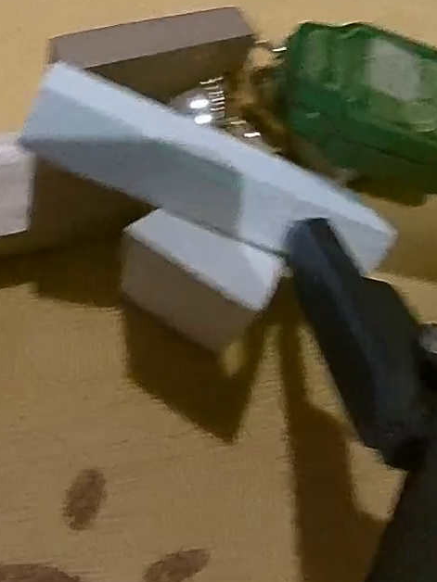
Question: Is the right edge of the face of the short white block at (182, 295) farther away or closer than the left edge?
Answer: Closer.

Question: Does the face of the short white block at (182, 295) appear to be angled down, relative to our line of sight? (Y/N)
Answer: Y

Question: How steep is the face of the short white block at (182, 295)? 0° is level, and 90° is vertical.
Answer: 85 degrees.

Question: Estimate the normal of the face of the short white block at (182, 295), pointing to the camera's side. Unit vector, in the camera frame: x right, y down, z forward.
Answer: x=-0.46, y=0.73, z=-0.51

